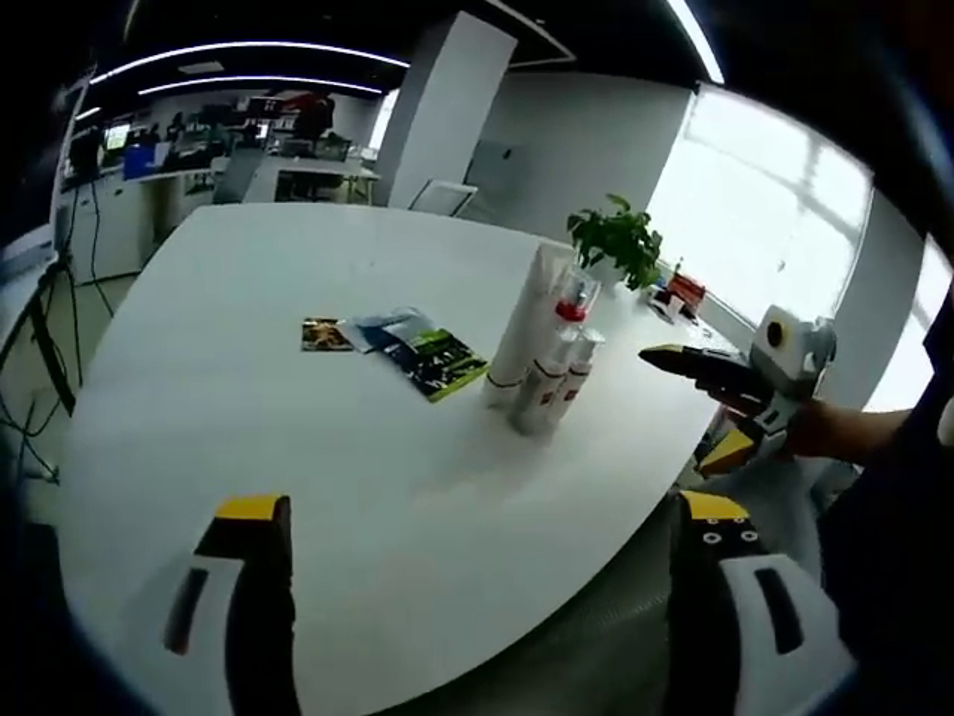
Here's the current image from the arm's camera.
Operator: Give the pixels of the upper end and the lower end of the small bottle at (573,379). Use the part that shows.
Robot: (595,330) and (551,426)
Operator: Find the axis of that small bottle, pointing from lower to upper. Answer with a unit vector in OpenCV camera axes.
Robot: x=0.23, y=-0.84, z=-0.49
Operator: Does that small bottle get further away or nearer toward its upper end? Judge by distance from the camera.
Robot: Nearer
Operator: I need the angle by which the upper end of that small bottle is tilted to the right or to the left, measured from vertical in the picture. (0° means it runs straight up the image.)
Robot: 25 deg to the right
